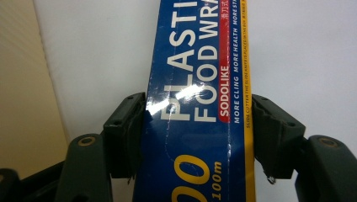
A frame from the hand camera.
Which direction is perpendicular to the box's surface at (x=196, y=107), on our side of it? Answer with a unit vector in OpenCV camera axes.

x=-0.15, y=-0.33, z=-0.93

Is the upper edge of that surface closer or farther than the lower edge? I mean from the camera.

farther

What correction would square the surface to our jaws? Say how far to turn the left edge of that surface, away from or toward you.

turn it toward me by 8°

